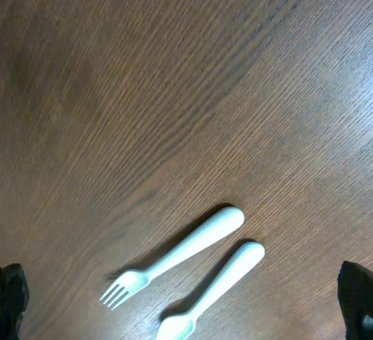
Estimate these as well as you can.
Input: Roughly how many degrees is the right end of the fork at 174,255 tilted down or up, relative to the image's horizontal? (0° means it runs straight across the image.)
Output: 33° up.
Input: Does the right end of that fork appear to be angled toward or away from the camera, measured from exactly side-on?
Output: Toward.
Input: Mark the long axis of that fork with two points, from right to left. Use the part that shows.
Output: 242,211 and 102,302
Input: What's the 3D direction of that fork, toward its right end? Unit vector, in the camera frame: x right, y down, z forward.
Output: (0.74, -0.58, -0.34)
